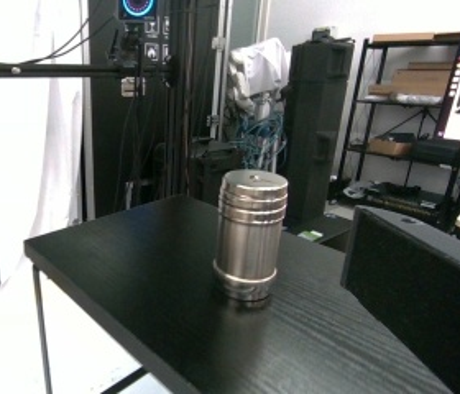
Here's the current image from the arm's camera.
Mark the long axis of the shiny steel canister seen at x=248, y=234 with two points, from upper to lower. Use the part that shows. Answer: x=257, y=170 and x=240, y=299
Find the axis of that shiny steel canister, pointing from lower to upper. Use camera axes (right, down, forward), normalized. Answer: x=0.10, y=-0.94, z=-0.32
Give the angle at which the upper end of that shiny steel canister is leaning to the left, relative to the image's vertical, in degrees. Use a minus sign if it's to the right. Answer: -7
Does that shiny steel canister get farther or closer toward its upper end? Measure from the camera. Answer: Closer.
